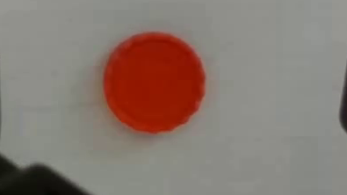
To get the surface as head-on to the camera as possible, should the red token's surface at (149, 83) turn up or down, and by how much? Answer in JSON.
{"turn": "up", "degrees": 11}

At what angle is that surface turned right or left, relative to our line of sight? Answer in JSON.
{"direction": "right", "degrees": 8}

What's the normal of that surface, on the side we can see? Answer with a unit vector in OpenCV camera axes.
x=0.16, y=0.21, z=-0.96

